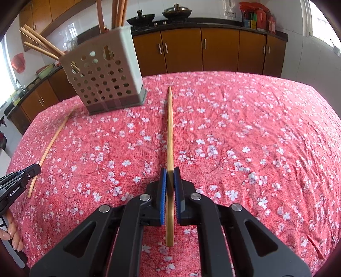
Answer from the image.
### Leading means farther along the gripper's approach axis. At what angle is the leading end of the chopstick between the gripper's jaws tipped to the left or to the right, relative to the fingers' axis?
0°

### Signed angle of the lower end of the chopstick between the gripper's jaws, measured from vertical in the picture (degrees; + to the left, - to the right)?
0

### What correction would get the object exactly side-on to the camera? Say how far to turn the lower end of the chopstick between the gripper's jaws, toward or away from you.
Turn it away from me by 43°

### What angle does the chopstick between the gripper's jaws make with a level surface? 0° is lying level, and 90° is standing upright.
1°

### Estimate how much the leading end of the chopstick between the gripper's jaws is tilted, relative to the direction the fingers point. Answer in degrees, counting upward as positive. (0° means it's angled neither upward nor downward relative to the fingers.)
35

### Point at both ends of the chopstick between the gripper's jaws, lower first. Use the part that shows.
(170,246) and (170,85)

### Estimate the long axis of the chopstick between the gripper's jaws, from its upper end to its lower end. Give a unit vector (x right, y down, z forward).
[0.00, 0.76, -0.65]

